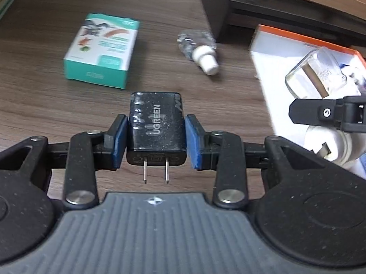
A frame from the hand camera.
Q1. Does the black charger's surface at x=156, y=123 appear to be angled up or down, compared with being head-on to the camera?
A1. up

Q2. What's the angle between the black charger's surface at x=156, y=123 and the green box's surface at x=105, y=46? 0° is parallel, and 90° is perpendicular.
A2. 9 deg

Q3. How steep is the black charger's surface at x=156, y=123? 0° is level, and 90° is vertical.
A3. 9 deg

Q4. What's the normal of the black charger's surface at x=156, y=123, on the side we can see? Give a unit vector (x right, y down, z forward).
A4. [0.08, -0.54, -0.84]

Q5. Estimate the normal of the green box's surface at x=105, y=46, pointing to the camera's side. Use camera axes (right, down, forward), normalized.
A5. [0.24, -0.51, -0.82]

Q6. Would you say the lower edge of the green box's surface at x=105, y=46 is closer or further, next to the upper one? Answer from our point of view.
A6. closer

